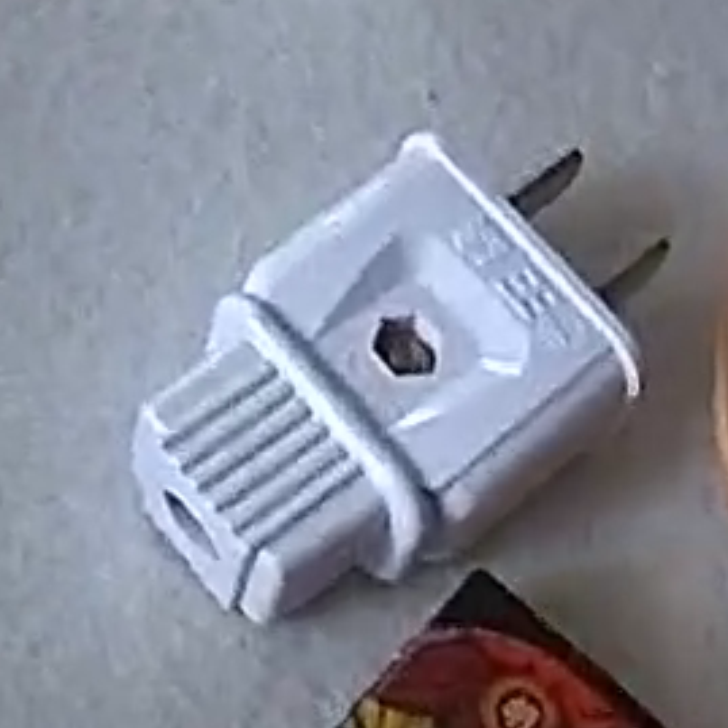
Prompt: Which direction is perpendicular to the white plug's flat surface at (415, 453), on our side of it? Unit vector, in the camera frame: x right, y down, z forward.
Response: x=0.16, y=-0.43, z=-0.89

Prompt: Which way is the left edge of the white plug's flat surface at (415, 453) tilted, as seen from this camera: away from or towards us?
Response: towards us

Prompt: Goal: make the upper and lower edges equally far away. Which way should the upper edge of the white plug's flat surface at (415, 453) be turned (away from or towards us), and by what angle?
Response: turn it 23 degrees towards us

